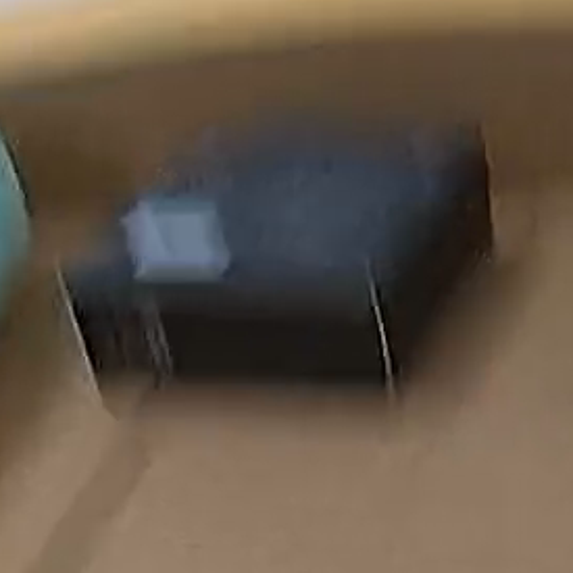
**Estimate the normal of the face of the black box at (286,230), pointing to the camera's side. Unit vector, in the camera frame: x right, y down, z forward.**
(-0.19, -0.85, -0.50)

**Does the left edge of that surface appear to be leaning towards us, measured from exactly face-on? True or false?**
False.

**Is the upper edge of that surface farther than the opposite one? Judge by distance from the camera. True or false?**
True.

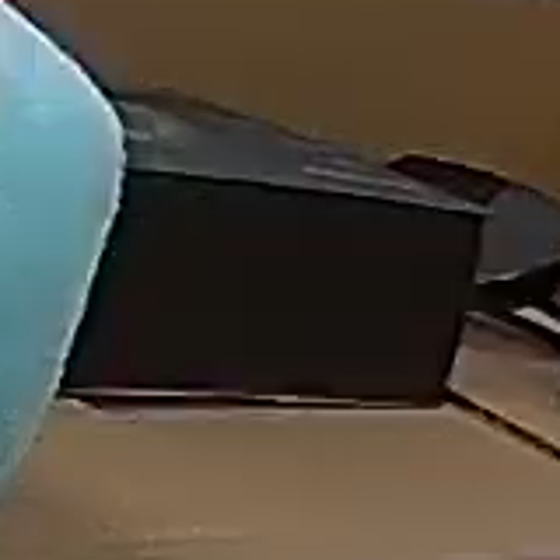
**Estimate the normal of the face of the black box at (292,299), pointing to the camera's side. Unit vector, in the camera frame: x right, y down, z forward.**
(0.61, 0.39, -0.69)

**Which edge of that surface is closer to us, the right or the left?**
Left.

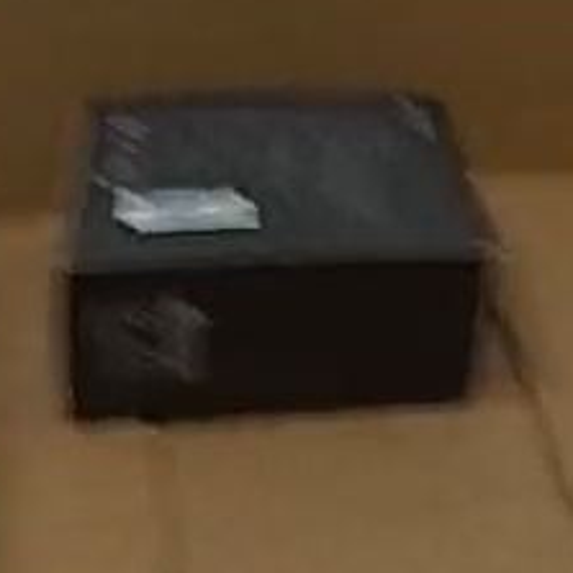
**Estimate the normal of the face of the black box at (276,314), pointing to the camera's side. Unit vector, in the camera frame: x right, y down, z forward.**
(0.06, 0.43, -0.90)

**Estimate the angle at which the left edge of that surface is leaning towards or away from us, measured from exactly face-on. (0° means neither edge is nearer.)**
3 deg towards.

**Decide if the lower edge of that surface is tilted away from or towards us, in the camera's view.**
Away.

